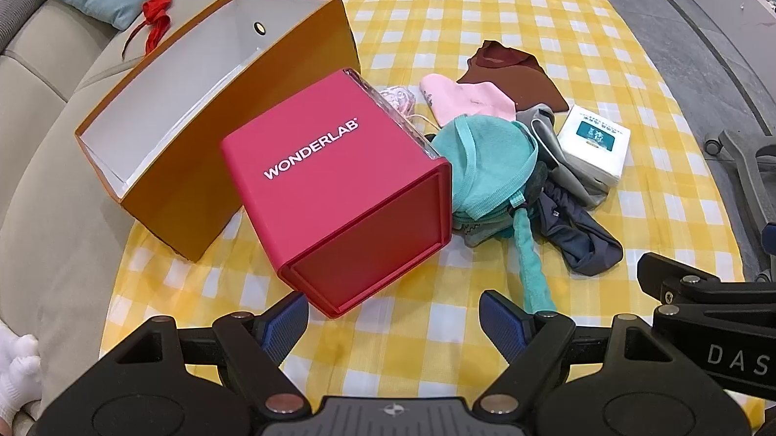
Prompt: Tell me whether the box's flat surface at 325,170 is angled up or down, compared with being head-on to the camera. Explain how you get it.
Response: Normal (right, down, forward): x=-0.13, y=-0.46, z=-0.88
Result: Up

